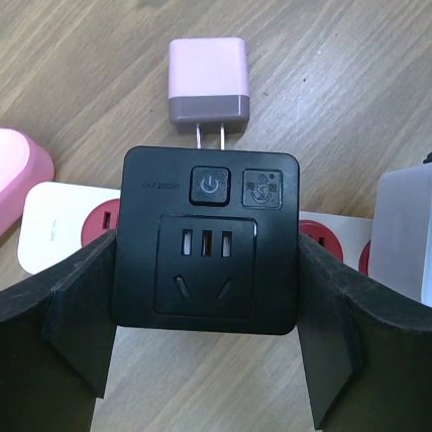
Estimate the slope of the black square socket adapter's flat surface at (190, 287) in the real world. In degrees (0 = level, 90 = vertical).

1°

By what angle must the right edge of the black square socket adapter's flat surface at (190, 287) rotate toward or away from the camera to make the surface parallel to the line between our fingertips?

turn it 2° toward the camera

